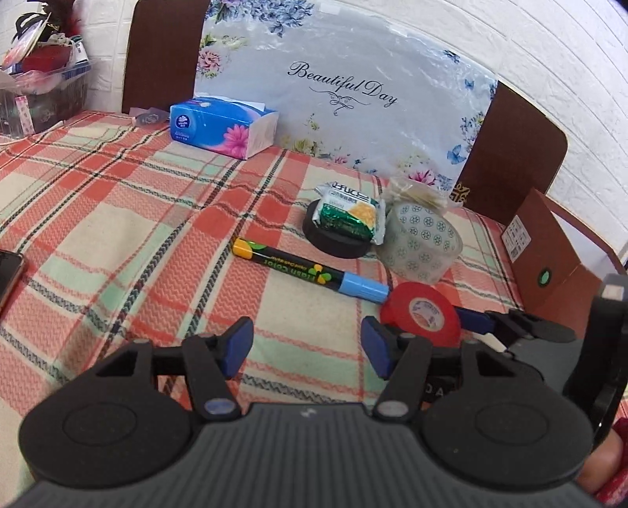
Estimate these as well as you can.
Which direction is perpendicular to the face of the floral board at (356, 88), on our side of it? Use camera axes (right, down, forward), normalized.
x=-0.09, y=0.60, z=-0.80

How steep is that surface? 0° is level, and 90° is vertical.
86 degrees

